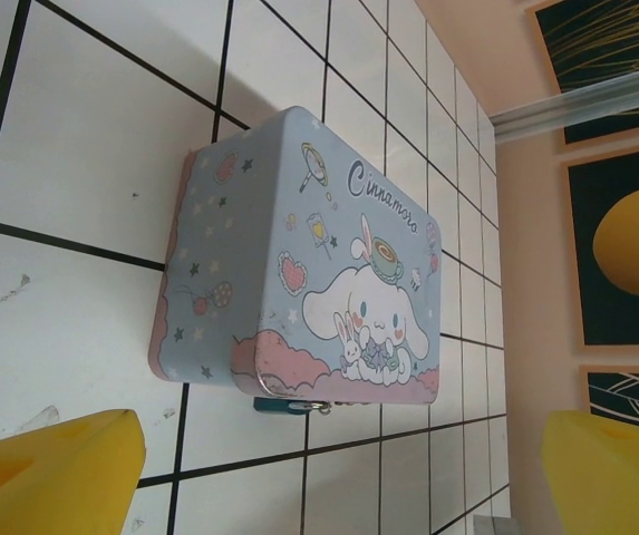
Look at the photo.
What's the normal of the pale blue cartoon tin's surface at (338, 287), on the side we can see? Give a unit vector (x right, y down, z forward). [0.79, -0.09, -0.60]
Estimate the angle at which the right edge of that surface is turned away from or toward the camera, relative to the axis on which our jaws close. away by 55°
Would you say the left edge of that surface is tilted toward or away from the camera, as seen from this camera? toward
